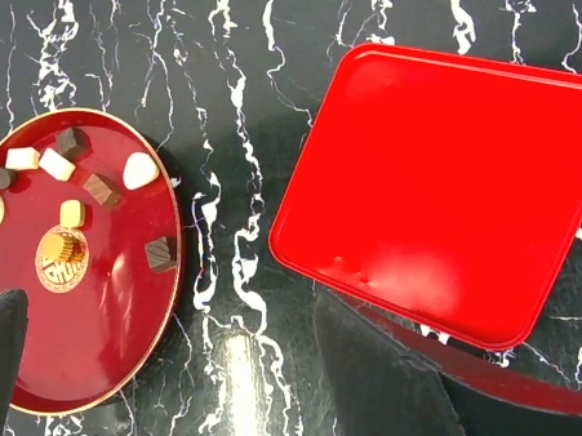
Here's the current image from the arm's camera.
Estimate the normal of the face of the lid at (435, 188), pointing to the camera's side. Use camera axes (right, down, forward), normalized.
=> x=-0.28, y=-0.18, z=-0.94
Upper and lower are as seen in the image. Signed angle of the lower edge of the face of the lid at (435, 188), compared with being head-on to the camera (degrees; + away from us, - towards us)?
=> -13
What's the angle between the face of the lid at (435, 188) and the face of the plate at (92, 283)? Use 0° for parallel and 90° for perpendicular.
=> 1°
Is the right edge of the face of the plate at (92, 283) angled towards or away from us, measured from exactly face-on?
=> towards
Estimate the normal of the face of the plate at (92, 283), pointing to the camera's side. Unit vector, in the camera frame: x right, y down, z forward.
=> x=-0.29, y=-0.18, z=-0.94
